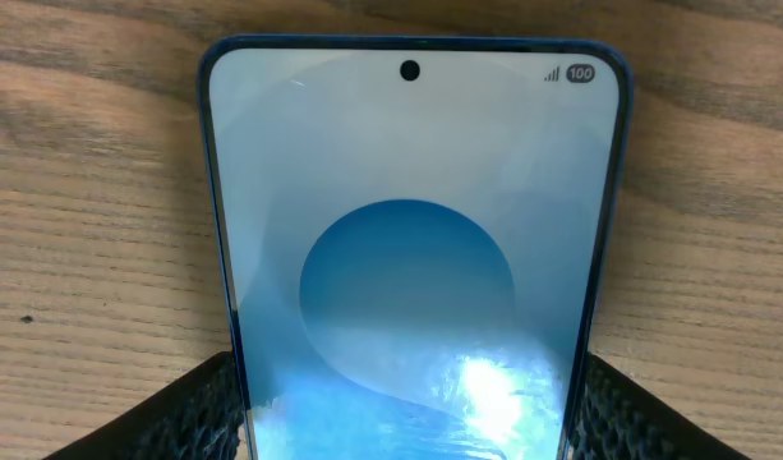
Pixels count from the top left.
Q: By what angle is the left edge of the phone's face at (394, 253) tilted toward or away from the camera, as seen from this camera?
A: Away from the camera by 3 degrees
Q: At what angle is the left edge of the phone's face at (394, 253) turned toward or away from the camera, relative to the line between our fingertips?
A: Away from the camera by 1 degree
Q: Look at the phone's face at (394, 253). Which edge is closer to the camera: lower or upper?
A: The upper edge
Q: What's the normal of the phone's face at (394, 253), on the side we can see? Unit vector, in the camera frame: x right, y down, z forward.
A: (-0.06, 0.33, -0.94)
